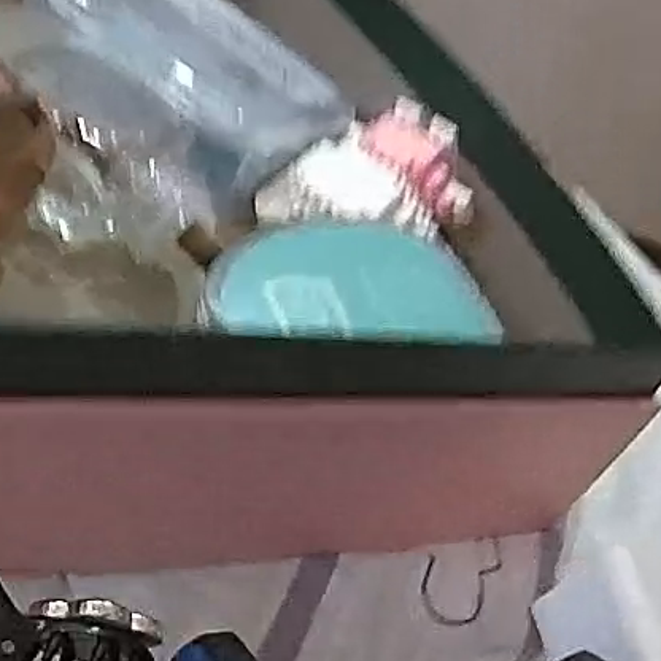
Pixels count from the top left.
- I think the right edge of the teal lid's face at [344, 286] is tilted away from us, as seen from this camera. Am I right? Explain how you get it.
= Normal (right, down, forward): (0.39, -0.67, -0.63)
Result: yes
